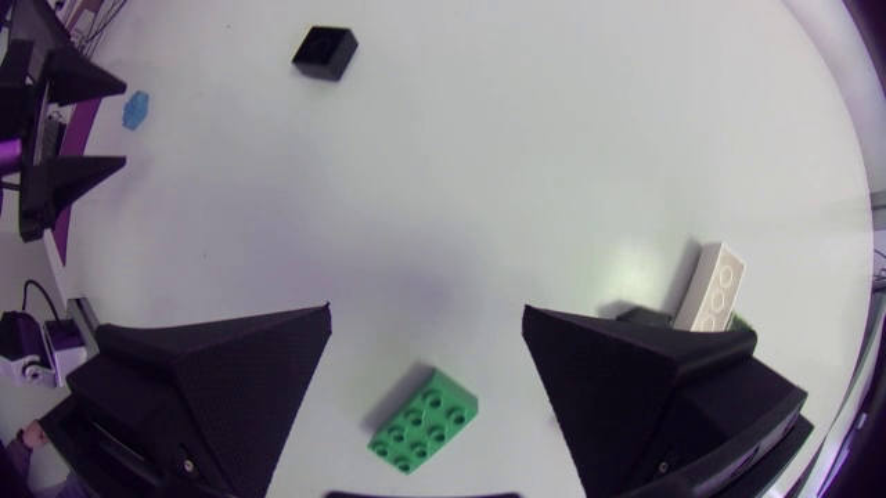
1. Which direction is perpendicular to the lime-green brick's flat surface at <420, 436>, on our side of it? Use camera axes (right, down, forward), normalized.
x=-0.09, y=-0.12, z=-0.99
